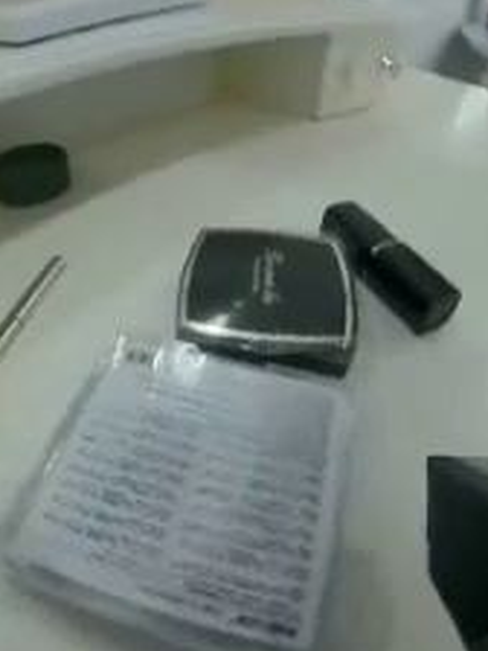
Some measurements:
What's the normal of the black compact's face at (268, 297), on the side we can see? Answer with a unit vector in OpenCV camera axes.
(0.06, -0.66, -0.75)

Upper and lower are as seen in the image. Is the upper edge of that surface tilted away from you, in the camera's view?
yes

